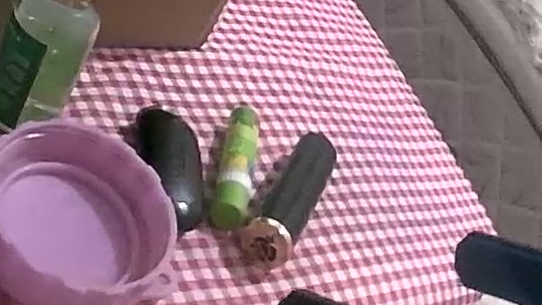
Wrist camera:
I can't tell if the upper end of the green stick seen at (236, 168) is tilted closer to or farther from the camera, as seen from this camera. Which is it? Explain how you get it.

Ends: upper (246, 105); lower (224, 231)
Axis, lower to upper (right, down, forward): (0.09, -0.66, 0.75)
Result: Farther from the camera

